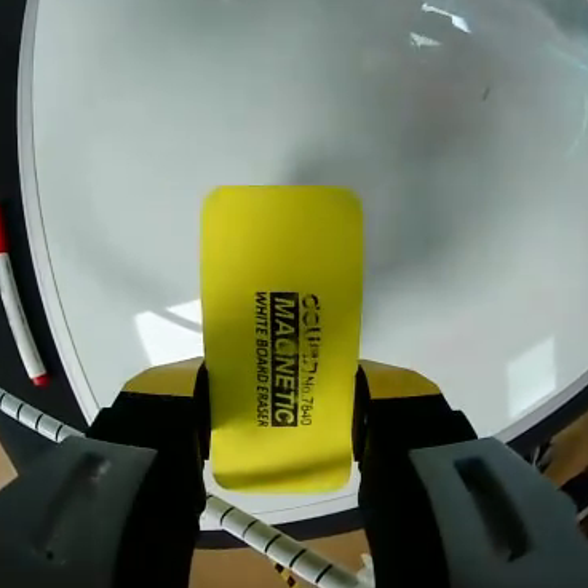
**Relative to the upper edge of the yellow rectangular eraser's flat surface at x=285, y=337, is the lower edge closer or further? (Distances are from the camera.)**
further

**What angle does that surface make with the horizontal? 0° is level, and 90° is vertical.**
4°

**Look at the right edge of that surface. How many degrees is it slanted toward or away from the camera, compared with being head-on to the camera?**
away from the camera by 2°

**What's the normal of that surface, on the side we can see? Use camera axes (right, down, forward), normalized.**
x=0.06, y=0.11, z=-0.99

